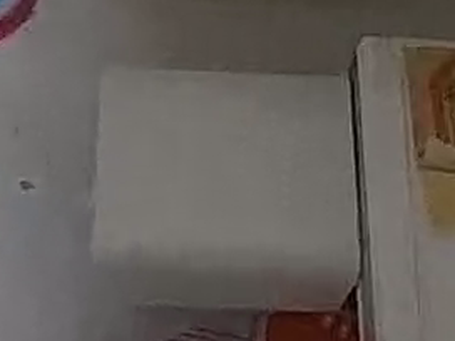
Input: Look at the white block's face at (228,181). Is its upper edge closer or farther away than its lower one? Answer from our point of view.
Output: farther away
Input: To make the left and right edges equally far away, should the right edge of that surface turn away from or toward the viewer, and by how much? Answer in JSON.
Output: {"turn": "away", "degrees": 8}
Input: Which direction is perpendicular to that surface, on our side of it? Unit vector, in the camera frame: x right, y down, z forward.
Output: x=-0.13, y=-0.39, z=-0.91
